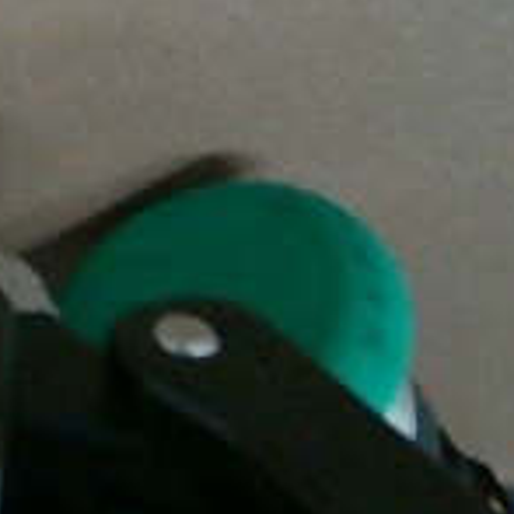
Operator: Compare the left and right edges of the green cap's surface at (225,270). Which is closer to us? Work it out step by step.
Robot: Normal (right, down, forward): [-0.35, -0.50, -0.79]
Result: the right edge
